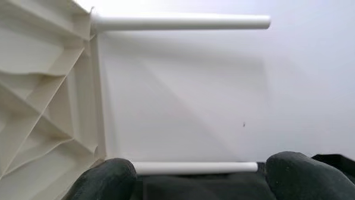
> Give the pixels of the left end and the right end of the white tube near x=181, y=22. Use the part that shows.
x=93, y=24 and x=270, y=21
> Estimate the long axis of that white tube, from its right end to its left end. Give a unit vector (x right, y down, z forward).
[-0.99, 0.06, -0.14]
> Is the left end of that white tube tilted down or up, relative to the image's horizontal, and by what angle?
1° down
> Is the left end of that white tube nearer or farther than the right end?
nearer
